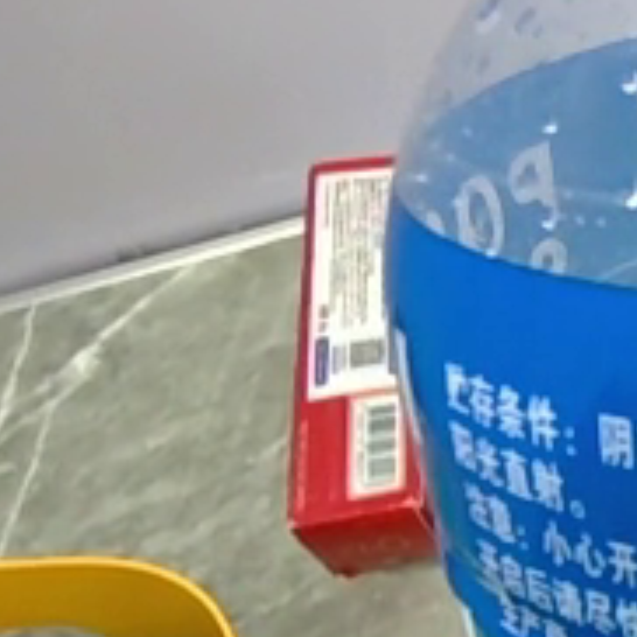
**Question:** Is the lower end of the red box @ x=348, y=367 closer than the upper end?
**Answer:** Yes

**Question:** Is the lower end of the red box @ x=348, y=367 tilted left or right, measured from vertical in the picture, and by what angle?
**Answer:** Right by 3°

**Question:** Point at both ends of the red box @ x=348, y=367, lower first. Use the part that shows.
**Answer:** x=357, y=574 and x=339, y=157

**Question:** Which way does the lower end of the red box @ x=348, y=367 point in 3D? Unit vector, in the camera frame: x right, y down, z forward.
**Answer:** [0.01, 0.76, -0.65]

